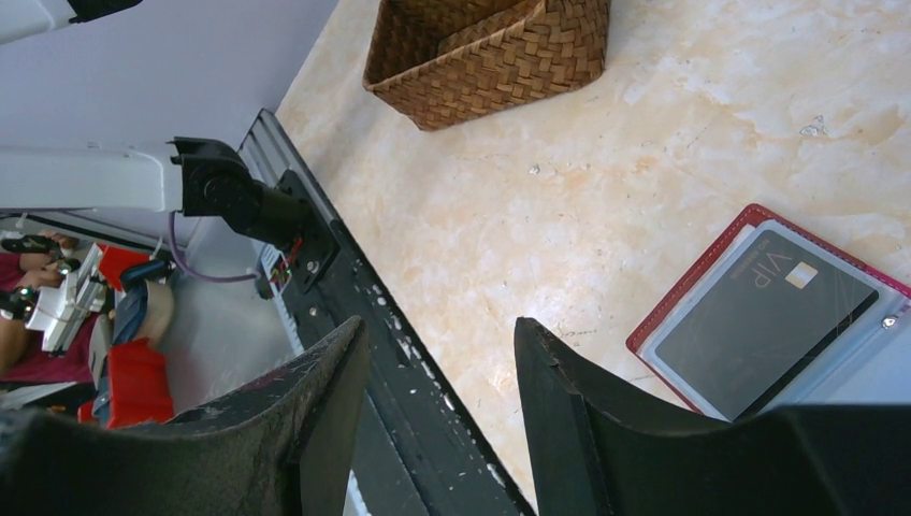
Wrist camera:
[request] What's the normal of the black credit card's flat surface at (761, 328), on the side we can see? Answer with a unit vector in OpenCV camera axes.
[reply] (-0.64, -0.24, -0.73)
